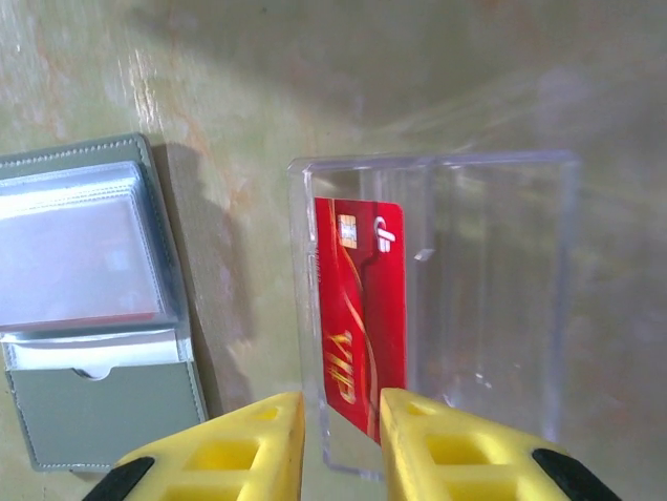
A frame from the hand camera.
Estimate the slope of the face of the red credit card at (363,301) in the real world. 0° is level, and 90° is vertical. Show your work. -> Normal (right, down, forward): x=-0.63, y=0.15, z=-0.76
Up: x=-0.16, y=0.22, z=-0.96
Result: 30 deg
